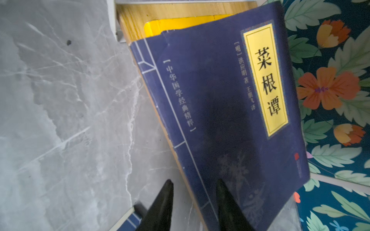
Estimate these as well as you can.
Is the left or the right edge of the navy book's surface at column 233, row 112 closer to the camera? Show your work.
Normal (right, down, forward): x=0.37, y=0.05, z=-0.93
Result: The left edge

